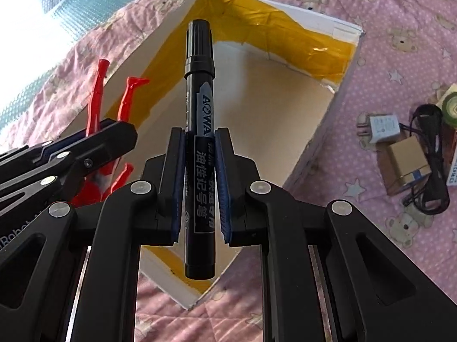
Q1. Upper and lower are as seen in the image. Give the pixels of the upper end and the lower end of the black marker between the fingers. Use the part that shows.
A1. (199,19) and (200,279)

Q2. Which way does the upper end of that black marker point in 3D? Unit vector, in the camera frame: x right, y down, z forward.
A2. [-0.04, -0.99, 0.12]

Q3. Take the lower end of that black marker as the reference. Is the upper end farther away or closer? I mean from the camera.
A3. Farther away.

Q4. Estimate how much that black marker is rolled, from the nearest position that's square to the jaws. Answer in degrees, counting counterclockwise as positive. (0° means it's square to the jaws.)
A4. 0

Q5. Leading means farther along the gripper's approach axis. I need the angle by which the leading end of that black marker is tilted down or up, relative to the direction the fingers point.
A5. Up by 46 degrees.

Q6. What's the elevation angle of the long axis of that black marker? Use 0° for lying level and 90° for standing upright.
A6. 11 degrees.

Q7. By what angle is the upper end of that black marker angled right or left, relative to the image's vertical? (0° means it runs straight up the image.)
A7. 0 degrees.

